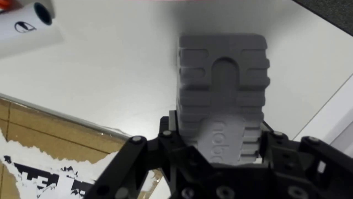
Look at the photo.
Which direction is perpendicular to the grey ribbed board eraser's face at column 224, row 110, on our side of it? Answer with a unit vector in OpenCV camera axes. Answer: [0.04, 0.21, -0.98]
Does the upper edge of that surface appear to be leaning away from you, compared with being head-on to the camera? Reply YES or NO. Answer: NO
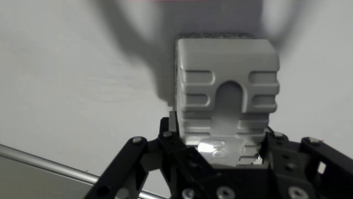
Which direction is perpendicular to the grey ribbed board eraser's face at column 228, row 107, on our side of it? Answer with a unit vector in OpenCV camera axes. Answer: [0.02, 0.39, -0.92]
